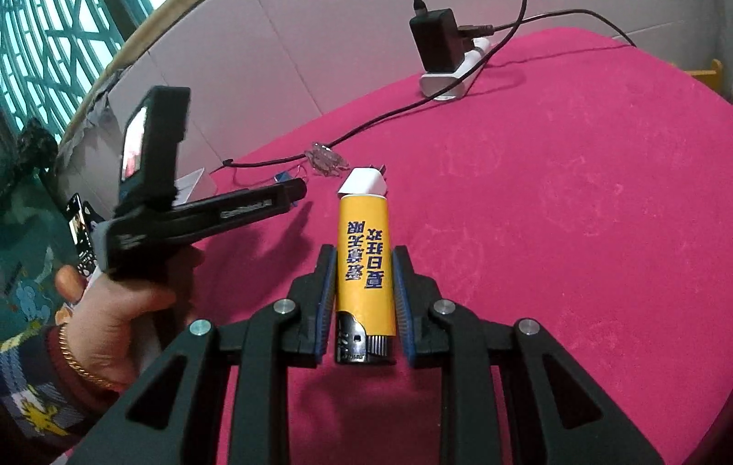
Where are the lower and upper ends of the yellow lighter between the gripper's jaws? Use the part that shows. (365, 364) and (364, 194)
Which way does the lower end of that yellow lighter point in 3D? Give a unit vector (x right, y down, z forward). [0.01, 0.90, -0.44]
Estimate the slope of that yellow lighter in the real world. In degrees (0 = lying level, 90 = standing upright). 13 deg
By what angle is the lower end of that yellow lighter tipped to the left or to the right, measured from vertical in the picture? 1 deg right
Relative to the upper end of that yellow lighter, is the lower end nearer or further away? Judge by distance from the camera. nearer
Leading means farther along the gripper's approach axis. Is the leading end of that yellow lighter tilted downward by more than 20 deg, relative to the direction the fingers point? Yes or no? no
